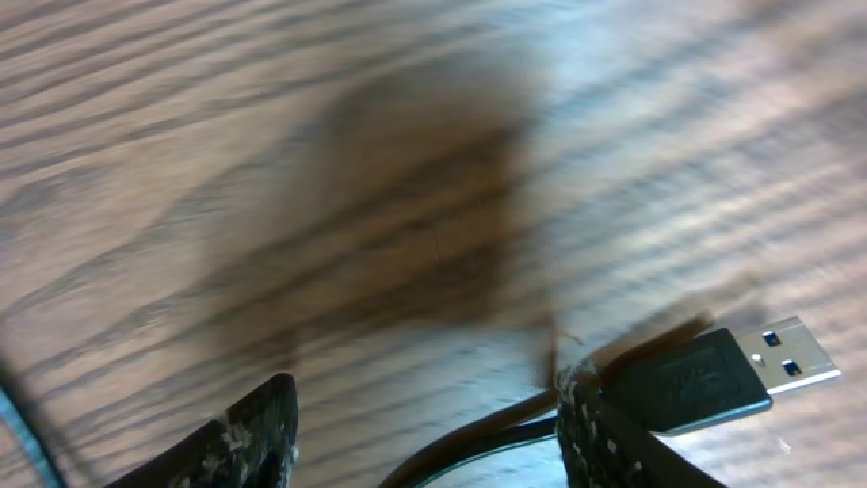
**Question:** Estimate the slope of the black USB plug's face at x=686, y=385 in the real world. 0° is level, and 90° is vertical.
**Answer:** 37 degrees.

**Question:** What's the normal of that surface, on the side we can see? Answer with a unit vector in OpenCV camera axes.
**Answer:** [-0.32, -0.32, -0.89]

